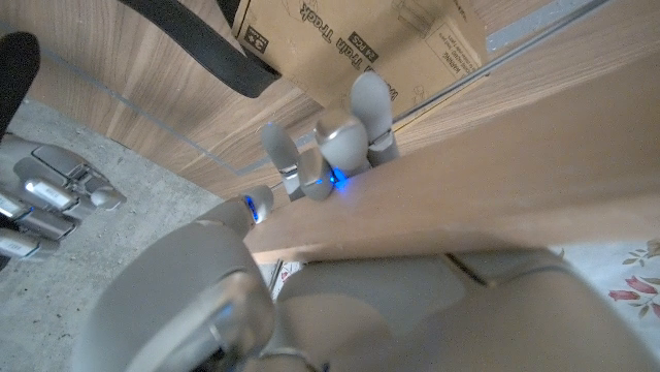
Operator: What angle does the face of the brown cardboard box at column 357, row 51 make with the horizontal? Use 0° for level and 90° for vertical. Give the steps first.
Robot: Normal (right, down, forward): x=-0.19, y=0.85, z=-0.49
Up: x=-0.19, y=0.86, z=-0.48
Result: 1°
